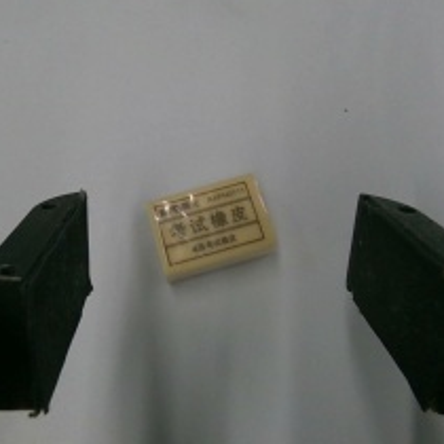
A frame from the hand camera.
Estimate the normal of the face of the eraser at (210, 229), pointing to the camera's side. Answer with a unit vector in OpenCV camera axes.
[0.04, -0.24, -0.97]
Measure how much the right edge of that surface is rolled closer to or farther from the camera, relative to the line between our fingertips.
4° closer
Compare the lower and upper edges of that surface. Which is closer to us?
lower
